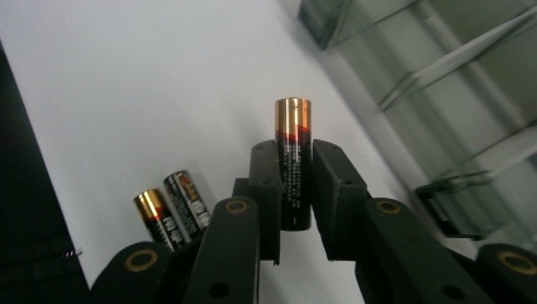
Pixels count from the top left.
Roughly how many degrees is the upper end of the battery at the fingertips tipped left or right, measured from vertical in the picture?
left by 2 degrees
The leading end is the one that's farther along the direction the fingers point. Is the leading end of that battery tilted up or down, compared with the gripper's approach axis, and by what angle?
up by 69 degrees
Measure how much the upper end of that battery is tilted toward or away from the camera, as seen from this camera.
away from the camera by 1 degree
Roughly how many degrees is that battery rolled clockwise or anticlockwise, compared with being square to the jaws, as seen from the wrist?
anticlockwise by 2 degrees
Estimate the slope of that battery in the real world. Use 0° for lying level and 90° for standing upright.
8 degrees
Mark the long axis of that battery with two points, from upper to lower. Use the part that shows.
(293, 97) and (297, 229)
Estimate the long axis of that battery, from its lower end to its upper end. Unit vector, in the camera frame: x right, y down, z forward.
[-0.02, -1.00, 0.06]
